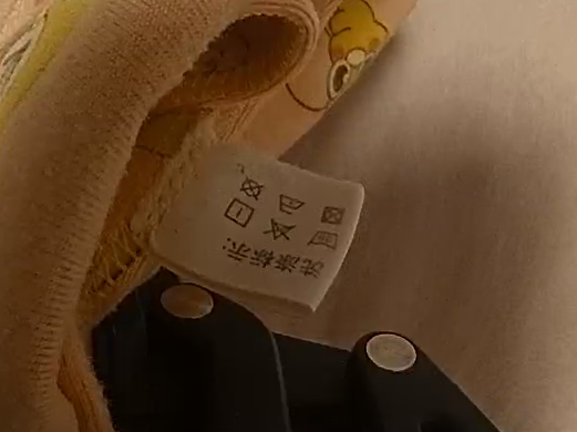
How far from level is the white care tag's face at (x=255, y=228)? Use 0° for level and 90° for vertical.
28 degrees
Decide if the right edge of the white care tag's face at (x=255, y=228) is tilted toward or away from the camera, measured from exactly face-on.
away
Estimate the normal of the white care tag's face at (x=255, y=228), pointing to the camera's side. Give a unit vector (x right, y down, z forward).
(0.36, -0.02, -0.93)
